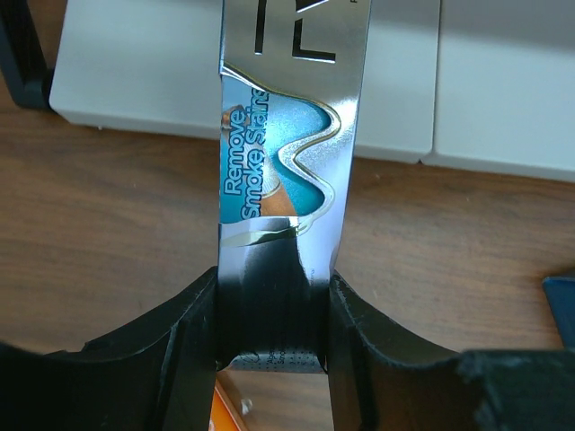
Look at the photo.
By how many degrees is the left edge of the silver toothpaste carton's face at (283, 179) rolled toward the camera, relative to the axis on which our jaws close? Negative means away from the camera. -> 3
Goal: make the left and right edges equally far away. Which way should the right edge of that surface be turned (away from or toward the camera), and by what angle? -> turn it 2 deg toward the camera
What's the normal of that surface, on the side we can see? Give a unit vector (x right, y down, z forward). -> [0.05, 0.15, -0.99]
